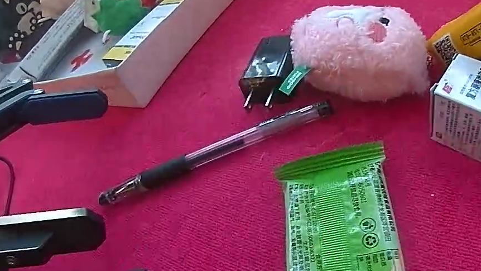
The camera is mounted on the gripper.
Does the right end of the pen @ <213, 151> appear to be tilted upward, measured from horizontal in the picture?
yes
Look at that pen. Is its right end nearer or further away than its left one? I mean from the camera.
nearer
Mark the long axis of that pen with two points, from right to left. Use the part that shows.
<331, 105> and <99, 202>
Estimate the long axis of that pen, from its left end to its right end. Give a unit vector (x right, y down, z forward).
[0.92, -0.37, -0.13]
